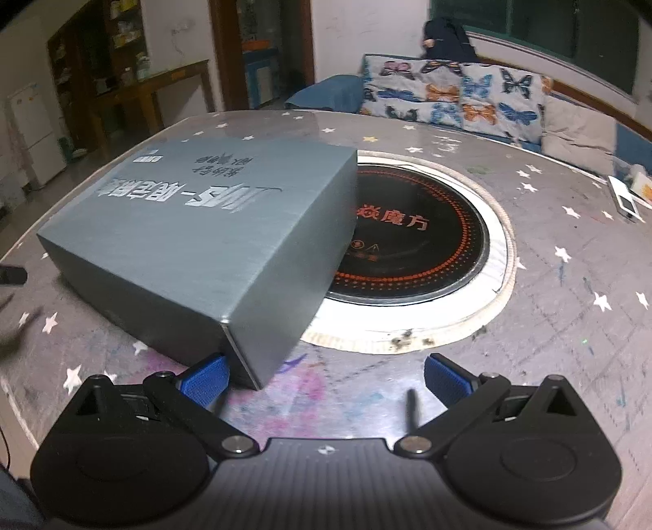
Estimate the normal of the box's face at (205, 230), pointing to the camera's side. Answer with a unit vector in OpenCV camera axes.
[-0.06, -0.72, -0.69]

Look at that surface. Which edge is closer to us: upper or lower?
lower

